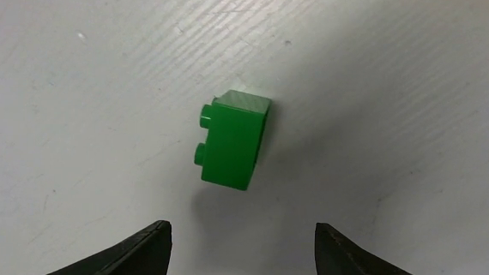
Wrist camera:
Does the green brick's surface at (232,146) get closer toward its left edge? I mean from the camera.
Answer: no
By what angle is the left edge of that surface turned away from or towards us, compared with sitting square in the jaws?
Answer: away by 8 degrees
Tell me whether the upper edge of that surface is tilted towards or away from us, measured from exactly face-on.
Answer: towards
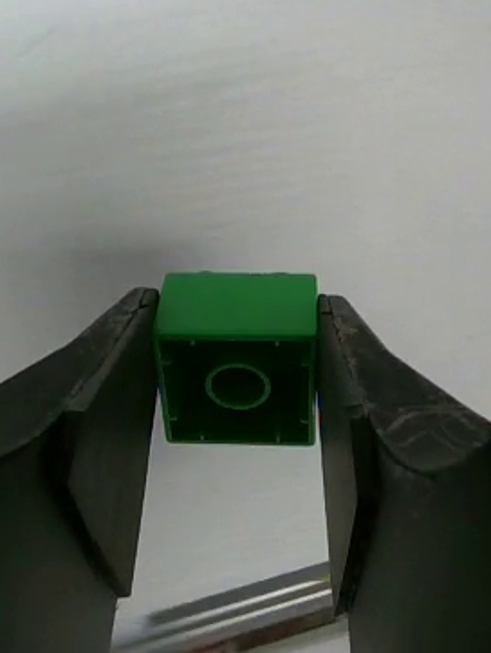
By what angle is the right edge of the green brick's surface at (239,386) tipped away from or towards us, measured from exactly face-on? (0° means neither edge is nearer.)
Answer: towards by 6 degrees
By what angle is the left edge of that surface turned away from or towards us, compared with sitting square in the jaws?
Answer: away by 2 degrees
